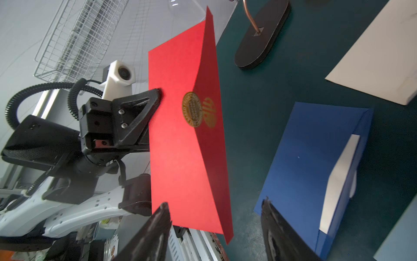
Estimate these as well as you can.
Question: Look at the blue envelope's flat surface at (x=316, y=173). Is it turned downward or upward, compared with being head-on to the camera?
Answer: Up.

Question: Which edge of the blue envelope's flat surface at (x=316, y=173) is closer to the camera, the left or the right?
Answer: Right.

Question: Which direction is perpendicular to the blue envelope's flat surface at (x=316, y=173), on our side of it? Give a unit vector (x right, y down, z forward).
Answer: [-0.70, -0.36, -0.61]

